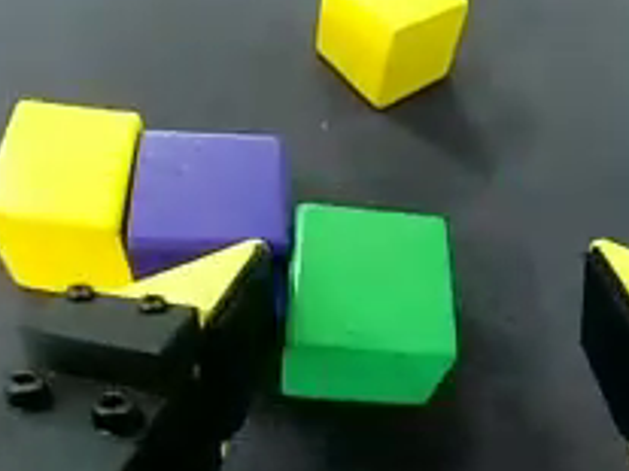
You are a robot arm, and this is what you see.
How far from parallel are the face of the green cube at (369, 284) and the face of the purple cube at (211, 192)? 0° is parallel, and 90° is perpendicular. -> 1°.
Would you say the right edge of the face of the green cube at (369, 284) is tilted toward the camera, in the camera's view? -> Nope.
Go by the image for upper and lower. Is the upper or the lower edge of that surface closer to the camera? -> Lower.
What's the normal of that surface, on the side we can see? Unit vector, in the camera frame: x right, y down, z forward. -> x=0.07, y=-0.53, z=-0.85
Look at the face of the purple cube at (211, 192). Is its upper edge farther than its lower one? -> Yep.
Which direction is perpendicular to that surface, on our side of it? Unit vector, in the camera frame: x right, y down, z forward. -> x=0.08, y=-0.52, z=-0.85
